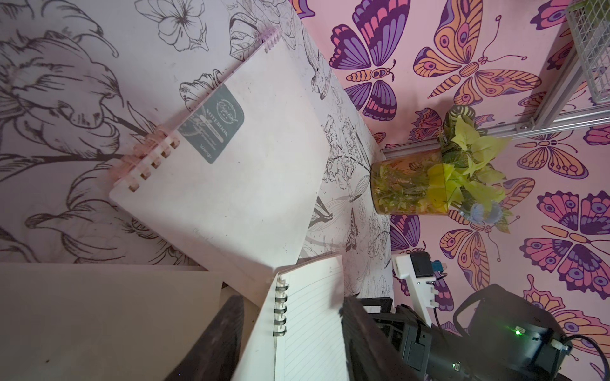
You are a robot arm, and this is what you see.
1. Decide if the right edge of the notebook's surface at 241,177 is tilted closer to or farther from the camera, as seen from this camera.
farther from the camera
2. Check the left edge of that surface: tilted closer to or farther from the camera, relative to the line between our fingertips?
closer to the camera
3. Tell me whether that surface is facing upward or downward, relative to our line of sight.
upward
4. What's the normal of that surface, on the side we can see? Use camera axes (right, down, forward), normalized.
x=0.85, y=-0.11, z=-0.52
